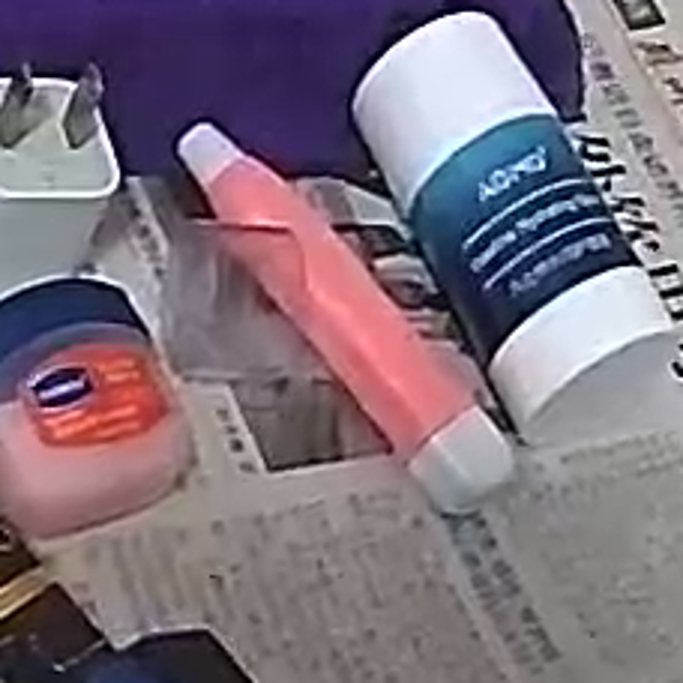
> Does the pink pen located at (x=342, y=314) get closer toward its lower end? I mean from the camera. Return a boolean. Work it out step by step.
Ends: lower (x=490, y=491); upper (x=187, y=141)
Axis, upper to lower (right, down, forward): x=0.66, y=0.72, z=-0.21
Result: true
